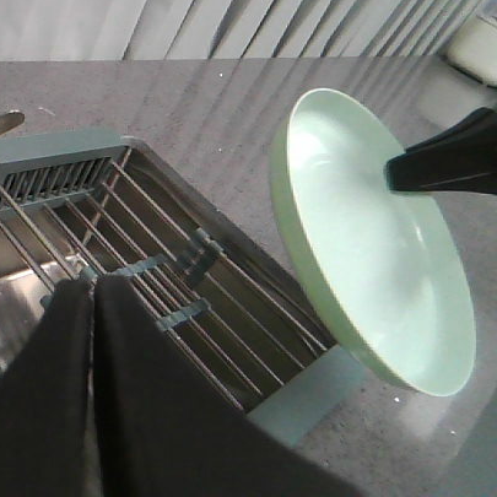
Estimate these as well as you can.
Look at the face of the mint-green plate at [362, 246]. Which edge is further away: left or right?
The right edge
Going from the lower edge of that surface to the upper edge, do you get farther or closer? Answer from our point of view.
Farther
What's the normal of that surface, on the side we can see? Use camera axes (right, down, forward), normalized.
x=0.70, y=-0.34, z=-0.62
